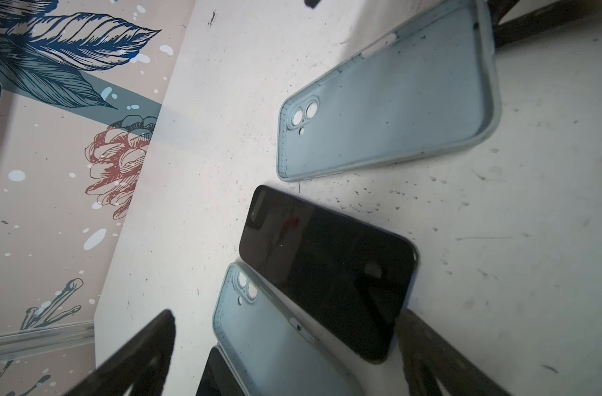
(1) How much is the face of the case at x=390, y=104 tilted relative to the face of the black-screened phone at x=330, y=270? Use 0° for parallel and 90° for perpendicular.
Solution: 2°.
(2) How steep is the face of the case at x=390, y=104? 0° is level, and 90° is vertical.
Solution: 2°.
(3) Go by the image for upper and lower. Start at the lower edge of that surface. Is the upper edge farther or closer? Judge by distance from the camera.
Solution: Farther.
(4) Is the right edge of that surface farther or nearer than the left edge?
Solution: Nearer.
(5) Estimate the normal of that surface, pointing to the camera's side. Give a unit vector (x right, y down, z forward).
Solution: x=-0.64, y=-0.17, z=-0.75
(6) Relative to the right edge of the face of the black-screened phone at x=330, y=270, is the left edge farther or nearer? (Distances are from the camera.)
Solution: Farther.
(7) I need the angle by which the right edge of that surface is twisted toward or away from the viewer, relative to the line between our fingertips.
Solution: 42° toward the viewer.
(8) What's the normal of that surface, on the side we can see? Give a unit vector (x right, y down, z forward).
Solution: x=-0.61, y=-0.17, z=-0.78
